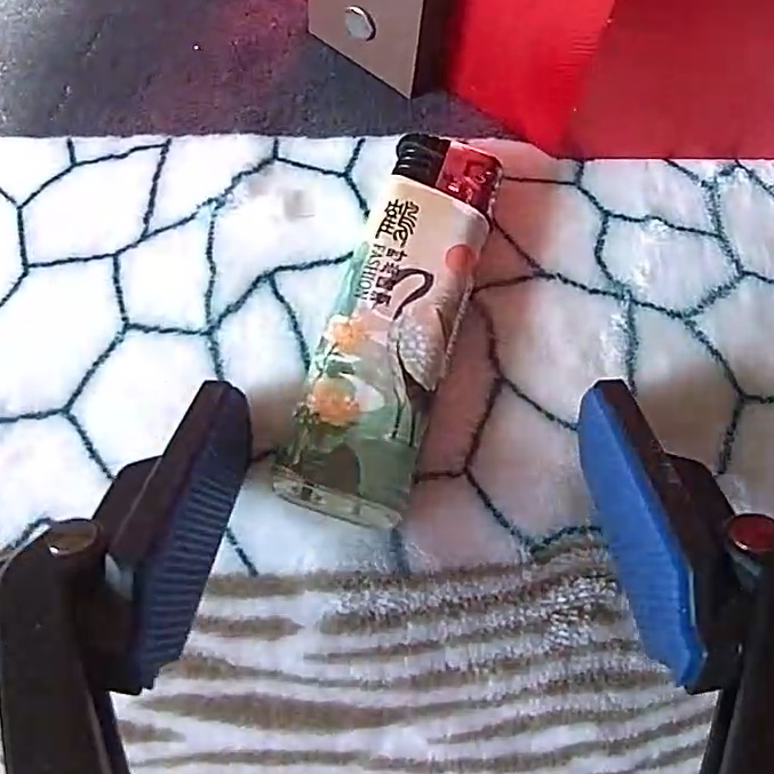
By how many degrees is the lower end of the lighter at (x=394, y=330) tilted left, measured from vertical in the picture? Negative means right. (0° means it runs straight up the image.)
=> 19
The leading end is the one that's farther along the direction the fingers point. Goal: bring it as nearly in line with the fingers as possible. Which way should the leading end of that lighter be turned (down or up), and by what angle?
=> turn it 40 degrees down
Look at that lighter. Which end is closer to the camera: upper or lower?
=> the lower end
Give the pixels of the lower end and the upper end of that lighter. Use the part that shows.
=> (x=327, y=518) and (x=459, y=141)
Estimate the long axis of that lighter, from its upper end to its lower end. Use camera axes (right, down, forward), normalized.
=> [-0.31, 0.89, -0.33]
